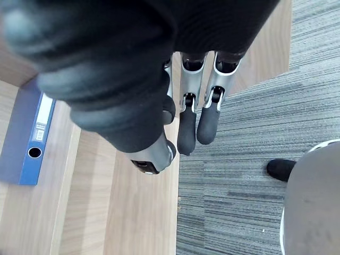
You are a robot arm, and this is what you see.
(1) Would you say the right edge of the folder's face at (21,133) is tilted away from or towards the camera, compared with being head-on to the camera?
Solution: towards the camera
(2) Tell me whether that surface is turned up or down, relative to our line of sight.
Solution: up
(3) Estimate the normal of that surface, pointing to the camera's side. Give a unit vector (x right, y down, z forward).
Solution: [-0.46, -0.25, -0.85]
